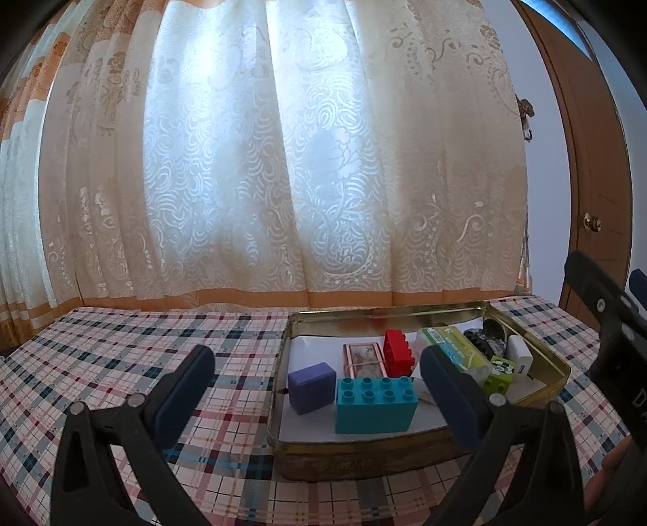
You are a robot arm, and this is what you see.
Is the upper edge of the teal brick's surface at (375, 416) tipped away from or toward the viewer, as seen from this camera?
Toward
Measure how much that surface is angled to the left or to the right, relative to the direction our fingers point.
Left by 6 deg
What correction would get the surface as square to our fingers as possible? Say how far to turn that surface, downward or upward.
Turn it up by 1 deg
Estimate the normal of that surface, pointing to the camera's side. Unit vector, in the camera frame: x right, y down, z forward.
(-0.07, 0.22, -0.97)
